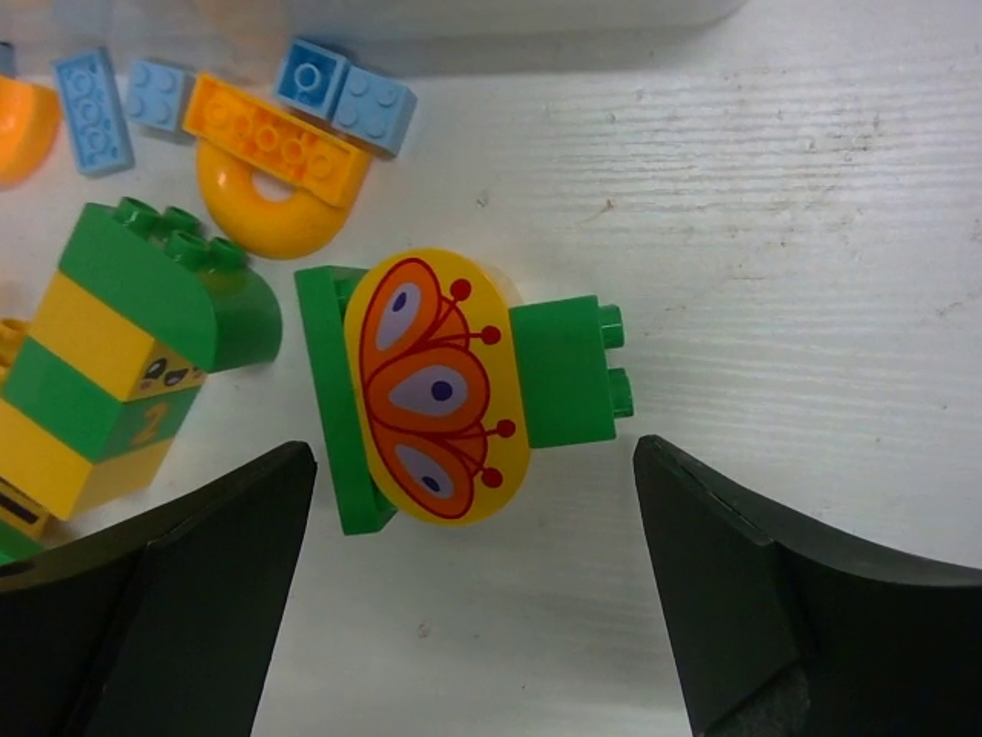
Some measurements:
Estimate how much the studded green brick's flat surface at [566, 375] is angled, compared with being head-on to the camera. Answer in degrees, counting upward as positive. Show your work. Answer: Normal (right, down, forward): (-0.15, 0.12, -0.98)
Result: -8
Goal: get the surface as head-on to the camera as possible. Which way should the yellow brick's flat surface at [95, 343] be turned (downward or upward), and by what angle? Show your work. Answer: Normal (right, down, forward): (-0.16, 0.12, -0.98)
Result: turn it 7° upward
